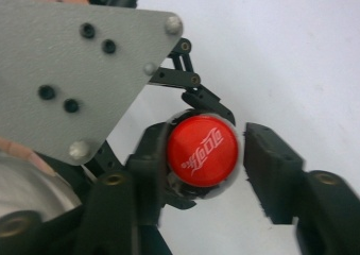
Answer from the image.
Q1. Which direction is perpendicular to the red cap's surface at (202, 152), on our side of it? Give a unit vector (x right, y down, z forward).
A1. x=0.01, y=-0.04, z=-1.00

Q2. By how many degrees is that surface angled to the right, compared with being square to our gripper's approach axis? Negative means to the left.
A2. 2

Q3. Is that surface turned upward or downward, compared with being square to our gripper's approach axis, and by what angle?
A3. 19° up

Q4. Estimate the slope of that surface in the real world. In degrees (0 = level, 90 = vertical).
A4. 8°

